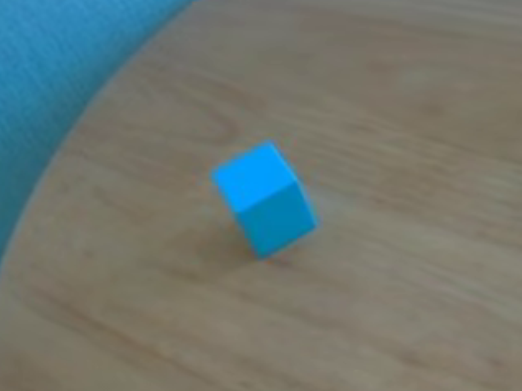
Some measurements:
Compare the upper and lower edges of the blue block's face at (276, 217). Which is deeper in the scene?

The lower edge.

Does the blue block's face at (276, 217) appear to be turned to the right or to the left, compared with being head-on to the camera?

To the right.

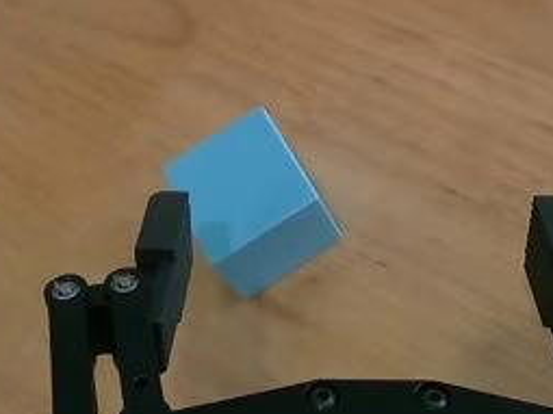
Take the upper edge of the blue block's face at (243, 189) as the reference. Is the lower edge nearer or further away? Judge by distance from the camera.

Nearer.

